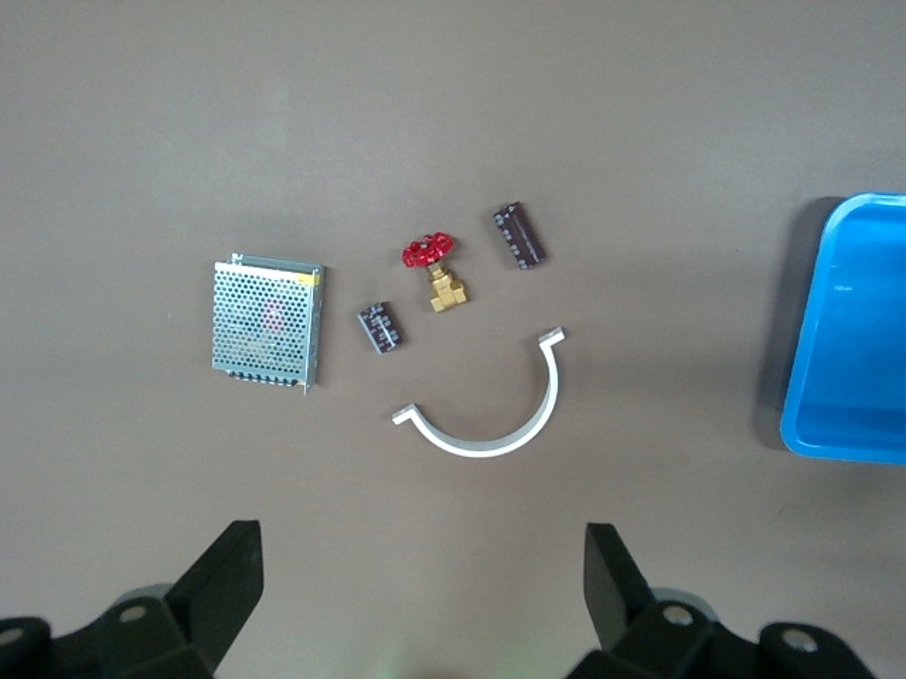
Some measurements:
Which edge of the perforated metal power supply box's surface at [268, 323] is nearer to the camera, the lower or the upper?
upper
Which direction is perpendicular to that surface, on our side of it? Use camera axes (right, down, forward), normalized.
(-0.07, 0.23, -0.97)
